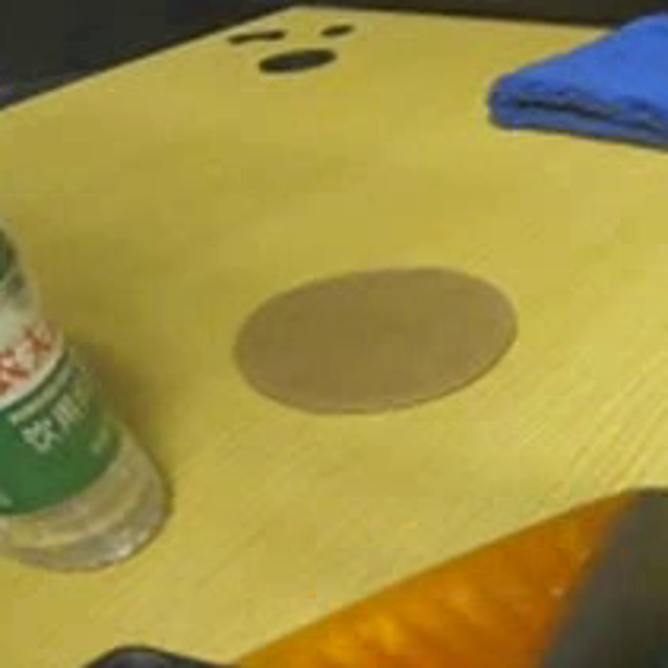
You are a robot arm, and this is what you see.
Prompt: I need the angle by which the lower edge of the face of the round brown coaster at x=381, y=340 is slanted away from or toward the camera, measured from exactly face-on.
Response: toward by 54°

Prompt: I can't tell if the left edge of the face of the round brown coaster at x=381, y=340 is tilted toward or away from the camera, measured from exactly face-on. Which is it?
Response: away

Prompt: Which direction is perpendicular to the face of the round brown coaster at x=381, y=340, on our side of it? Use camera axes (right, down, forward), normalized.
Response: x=-0.24, y=-0.80, z=-0.55

